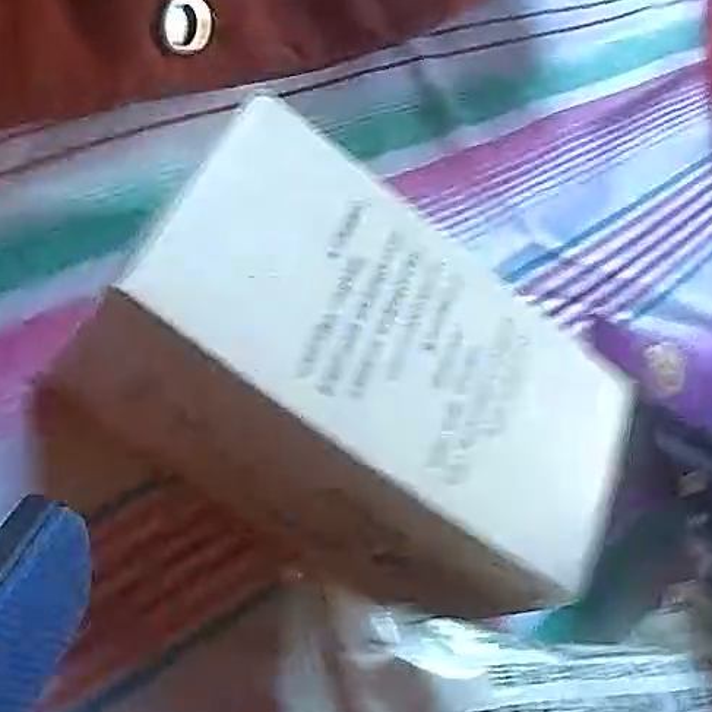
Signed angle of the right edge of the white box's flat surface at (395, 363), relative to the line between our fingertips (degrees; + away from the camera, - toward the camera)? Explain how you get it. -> Normal (right, down, forward): [0.53, -0.31, -0.79]
Line between the fingertips: [1.00, 0.01, -0.06]
Result: 35
